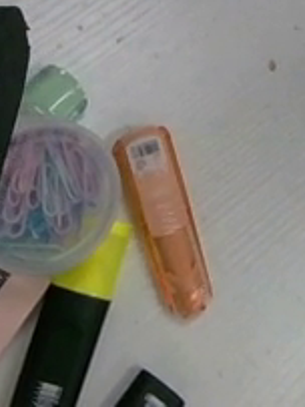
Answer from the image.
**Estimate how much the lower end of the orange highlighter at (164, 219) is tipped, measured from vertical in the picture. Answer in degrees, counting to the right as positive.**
18

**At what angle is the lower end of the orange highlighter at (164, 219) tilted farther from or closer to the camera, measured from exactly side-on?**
4 degrees farther

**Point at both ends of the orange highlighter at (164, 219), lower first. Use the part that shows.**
(194, 314) and (135, 129)

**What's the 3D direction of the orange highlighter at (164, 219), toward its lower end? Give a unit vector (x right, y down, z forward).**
(0.33, 0.94, 0.04)

